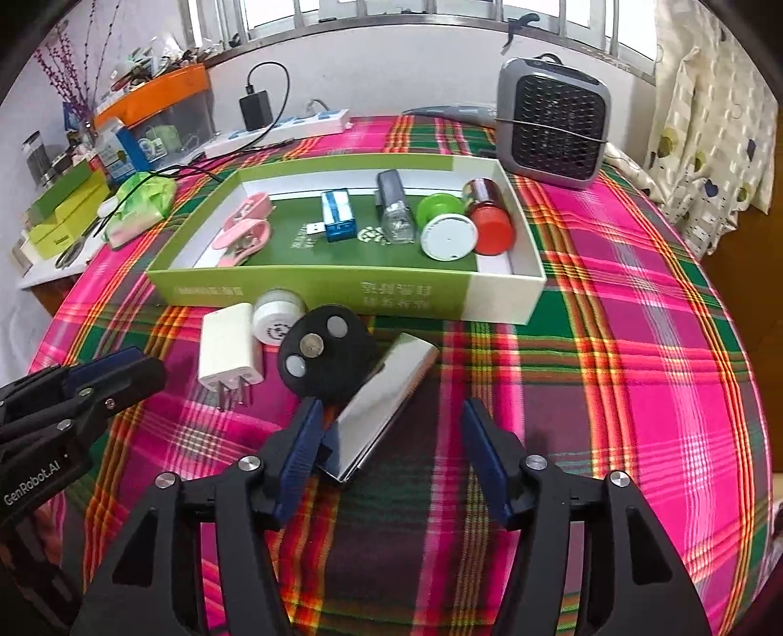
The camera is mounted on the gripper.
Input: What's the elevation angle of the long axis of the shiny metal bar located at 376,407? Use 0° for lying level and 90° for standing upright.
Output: 2 degrees.
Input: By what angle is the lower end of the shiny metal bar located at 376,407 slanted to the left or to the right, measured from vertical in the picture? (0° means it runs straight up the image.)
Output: Left by 33 degrees.
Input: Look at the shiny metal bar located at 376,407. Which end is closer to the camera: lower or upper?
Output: Lower.
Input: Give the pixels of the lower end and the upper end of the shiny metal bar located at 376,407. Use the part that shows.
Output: 331,476 and 421,337
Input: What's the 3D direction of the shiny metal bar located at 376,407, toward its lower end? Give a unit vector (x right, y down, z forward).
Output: (-0.51, 0.71, -0.50)
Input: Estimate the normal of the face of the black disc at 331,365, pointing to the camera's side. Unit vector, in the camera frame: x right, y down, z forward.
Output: (0.10, -0.20, -0.97)
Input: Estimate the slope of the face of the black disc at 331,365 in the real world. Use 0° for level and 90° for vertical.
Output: 28 degrees.
